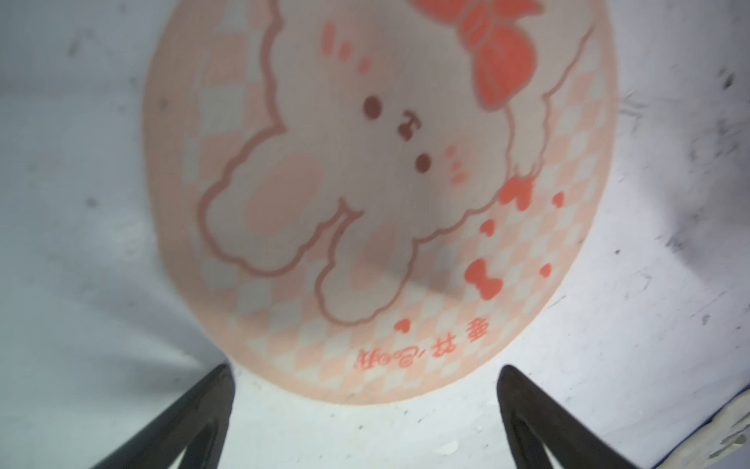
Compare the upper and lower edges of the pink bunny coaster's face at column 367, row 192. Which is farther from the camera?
lower

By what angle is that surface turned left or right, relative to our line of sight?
right by 18 degrees

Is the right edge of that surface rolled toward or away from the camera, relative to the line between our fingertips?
away

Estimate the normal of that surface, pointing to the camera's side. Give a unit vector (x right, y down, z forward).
[0.33, 0.35, -0.88]

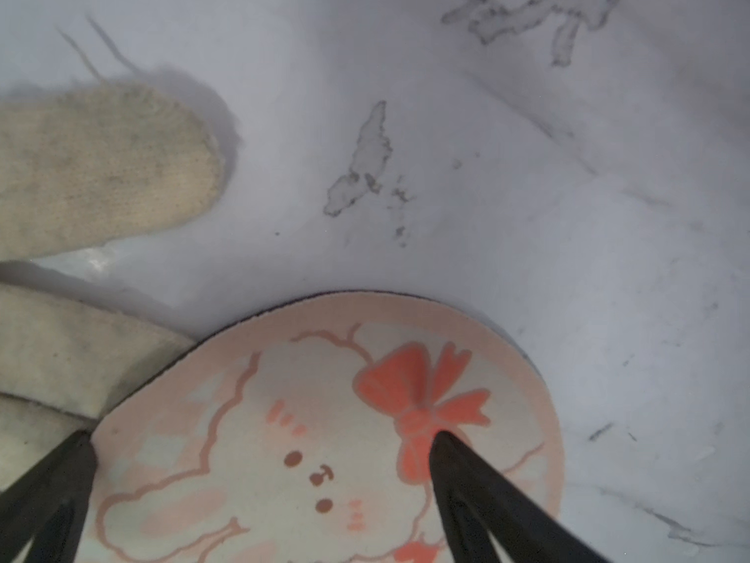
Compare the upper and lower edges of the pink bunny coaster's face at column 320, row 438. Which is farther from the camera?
lower

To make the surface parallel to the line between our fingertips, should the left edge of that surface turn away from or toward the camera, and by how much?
turn it away from the camera by 6 degrees

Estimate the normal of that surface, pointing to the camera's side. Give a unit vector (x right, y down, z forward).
[0.39, 0.34, -0.85]

